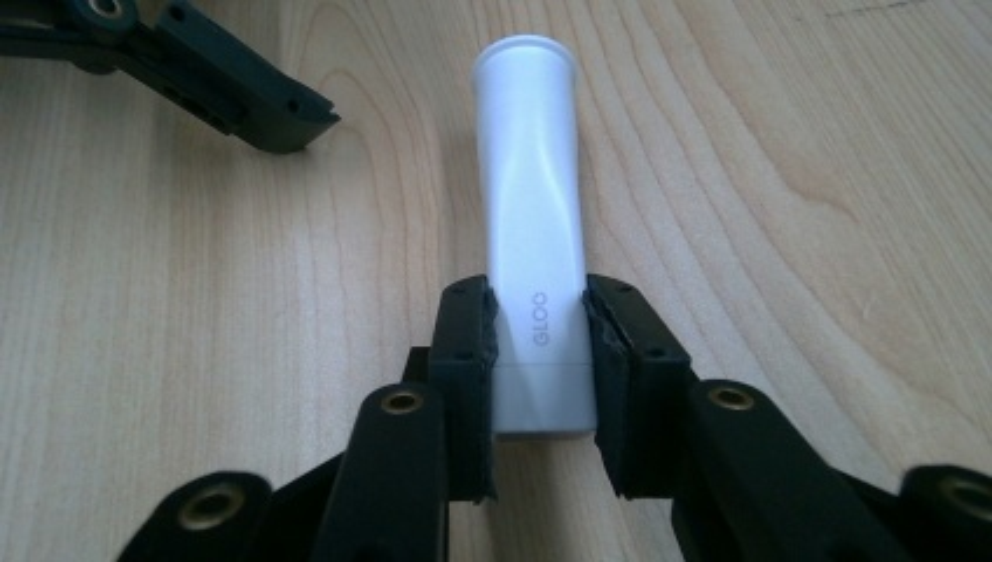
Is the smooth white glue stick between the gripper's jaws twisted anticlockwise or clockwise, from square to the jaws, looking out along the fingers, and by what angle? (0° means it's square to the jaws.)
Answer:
4 degrees anticlockwise.
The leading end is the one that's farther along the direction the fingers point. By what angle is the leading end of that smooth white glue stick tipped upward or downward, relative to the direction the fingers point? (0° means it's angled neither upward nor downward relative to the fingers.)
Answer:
52 degrees upward.
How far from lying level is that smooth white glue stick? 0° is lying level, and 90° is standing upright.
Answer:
3 degrees.
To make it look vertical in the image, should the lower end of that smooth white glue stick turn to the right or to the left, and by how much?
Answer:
Turn it 5 degrees to the left.
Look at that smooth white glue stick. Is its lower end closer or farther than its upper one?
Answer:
Closer.
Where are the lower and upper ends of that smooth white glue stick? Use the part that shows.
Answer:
x=552, y=433 and x=515, y=36
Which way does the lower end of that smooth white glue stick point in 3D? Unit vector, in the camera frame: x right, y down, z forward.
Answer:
[0.06, 0.94, -0.35]
